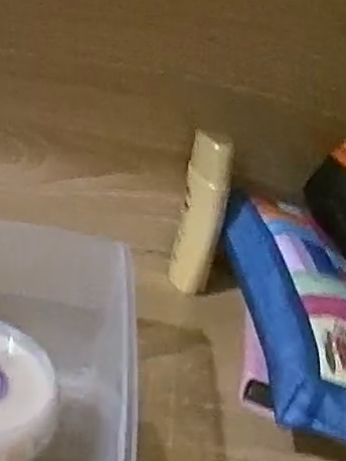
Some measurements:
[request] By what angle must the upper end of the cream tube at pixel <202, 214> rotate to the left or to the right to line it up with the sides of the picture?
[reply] turn it 11° left
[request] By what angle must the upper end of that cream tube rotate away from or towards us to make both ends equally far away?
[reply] turn it 23° away from us
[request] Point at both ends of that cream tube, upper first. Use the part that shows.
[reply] <216, 132> and <183, 295>
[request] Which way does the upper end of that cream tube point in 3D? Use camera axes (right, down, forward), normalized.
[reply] x=0.21, y=-0.88, z=-0.42
